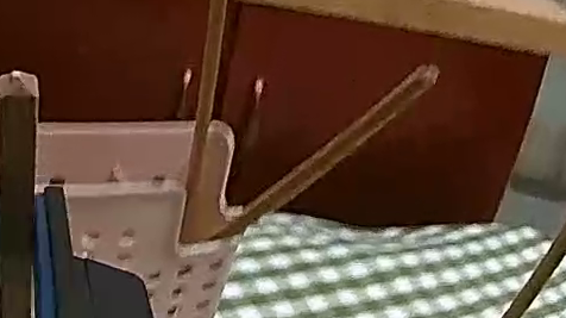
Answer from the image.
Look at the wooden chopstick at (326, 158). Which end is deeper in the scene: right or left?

Left

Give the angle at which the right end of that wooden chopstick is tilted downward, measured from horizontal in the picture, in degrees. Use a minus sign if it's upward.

-38

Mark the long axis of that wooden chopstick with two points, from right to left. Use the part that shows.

(437, 68) and (210, 243)

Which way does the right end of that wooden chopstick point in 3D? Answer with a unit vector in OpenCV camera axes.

x=0.66, y=-0.51, z=-0.56

